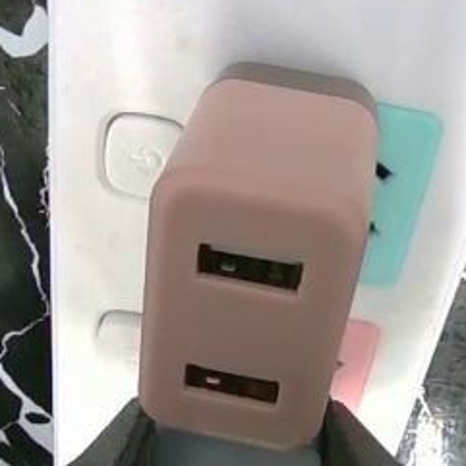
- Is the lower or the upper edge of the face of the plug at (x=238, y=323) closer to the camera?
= The upper edge
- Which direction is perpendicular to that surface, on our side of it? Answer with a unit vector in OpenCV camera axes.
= x=-0.11, y=0.48, z=-0.87
